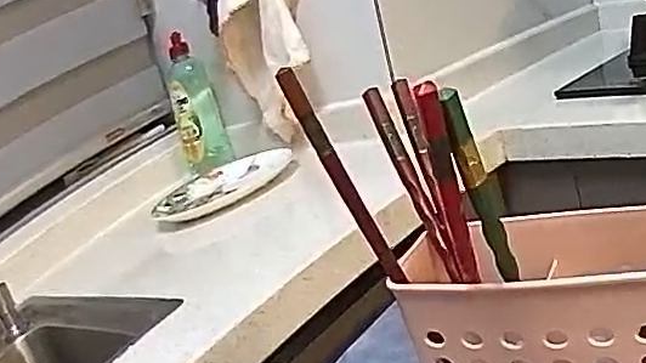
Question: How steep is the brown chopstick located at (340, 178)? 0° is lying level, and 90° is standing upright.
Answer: 78°

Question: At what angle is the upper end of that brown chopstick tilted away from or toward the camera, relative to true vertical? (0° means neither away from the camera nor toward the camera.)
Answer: Away from the camera by 3°

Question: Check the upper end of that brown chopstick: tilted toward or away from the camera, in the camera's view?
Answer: Toward the camera

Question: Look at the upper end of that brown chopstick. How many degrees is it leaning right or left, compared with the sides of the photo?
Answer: Left by 29°

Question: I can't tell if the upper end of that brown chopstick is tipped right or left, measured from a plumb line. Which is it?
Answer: Left

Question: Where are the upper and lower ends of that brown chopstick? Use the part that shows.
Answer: (282, 69) and (402, 285)

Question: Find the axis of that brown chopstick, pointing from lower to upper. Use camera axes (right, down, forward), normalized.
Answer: (-0.51, -0.84, -0.19)

